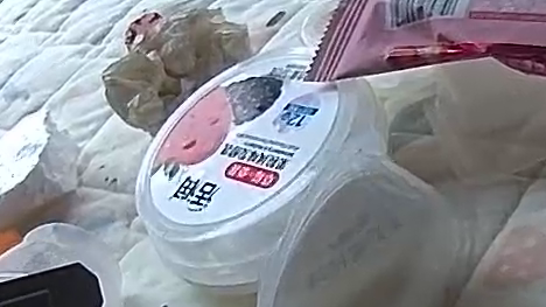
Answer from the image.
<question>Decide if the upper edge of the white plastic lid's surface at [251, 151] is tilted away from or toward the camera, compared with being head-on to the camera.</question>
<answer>Away</answer>
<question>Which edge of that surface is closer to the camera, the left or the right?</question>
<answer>Right</answer>
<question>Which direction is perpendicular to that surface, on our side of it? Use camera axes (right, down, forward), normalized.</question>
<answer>(-0.48, -0.65, -0.59)</answer>
